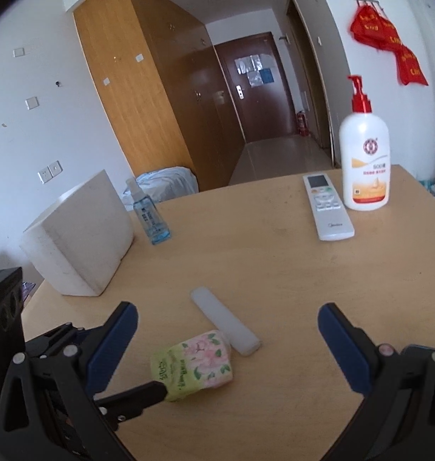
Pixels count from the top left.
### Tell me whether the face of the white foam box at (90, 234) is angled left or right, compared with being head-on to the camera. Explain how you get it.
Normal (right, down, forward): (0.93, -0.13, -0.34)
Result: right

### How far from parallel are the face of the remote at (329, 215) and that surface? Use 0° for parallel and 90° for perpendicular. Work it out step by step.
Normal (right, down, forward): (-0.33, -0.76, -0.55)
Other normal: (0.93, -0.13, -0.34)
Result: 89 degrees

